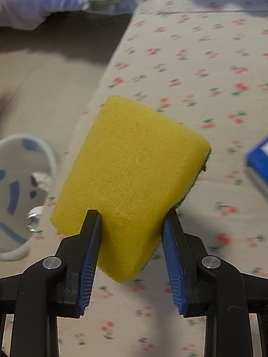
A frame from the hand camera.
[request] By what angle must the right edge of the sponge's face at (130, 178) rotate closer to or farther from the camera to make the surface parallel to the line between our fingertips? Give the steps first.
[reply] Normal (right, down, forward): x=-0.32, y=-0.01, z=-0.95
Line between the fingertips: x=1.00, y=0.00, z=0.02
Result: Turn it farther from the camera by 20 degrees
